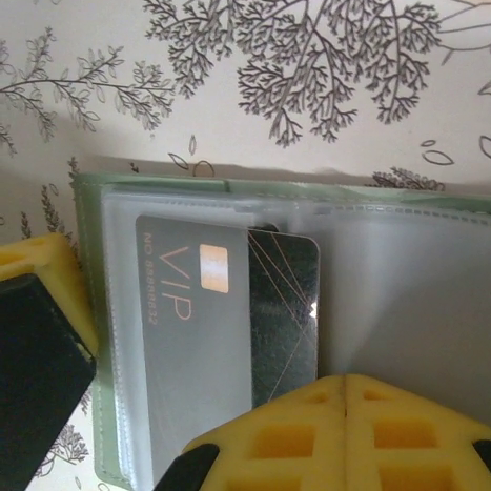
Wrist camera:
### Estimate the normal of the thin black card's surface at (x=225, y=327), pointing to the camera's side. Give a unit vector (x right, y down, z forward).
[-0.62, 0.17, -0.76]

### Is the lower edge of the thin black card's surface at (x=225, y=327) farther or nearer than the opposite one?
Farther.

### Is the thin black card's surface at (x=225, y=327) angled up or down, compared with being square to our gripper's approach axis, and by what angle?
16 deg up.

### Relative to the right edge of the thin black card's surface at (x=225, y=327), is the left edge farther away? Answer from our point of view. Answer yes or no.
Yes.

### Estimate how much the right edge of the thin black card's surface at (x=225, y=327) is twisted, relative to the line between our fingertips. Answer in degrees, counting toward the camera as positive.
26

